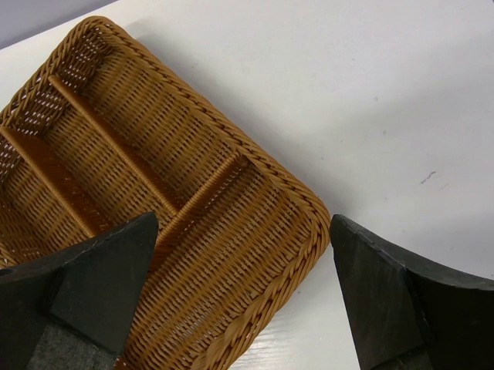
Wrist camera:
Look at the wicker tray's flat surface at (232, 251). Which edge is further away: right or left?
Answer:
left
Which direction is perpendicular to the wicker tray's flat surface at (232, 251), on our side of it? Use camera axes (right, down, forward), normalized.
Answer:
x=-0.22, y=-0.14, z=-0.97
